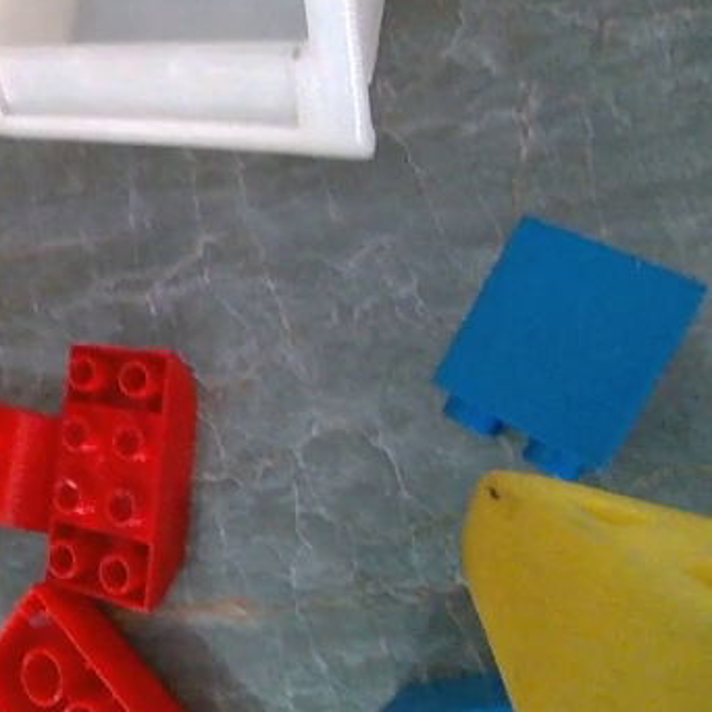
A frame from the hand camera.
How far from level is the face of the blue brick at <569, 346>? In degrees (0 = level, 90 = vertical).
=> 0 degrees.
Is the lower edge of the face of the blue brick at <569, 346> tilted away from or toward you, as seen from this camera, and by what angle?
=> 5 degrees toward.
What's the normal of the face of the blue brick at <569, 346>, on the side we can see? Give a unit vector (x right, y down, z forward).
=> x=-0.25, y=-0.08, z=-0.96
